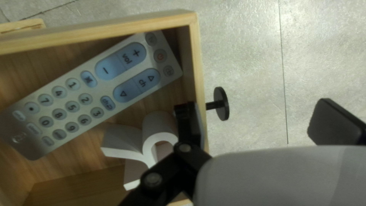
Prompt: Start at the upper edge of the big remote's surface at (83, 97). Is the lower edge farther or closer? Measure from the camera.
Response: farther

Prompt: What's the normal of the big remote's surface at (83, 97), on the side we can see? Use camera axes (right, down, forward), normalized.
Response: x=0.19, y=0.42, z=-0.89

